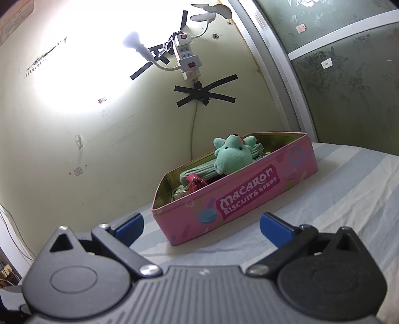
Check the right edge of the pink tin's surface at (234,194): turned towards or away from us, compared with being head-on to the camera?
Away from us.

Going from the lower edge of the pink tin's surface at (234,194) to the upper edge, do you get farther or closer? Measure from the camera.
Closer.

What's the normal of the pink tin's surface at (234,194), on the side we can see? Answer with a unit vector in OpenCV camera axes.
x=0.10, y=0.14, z=-0.98

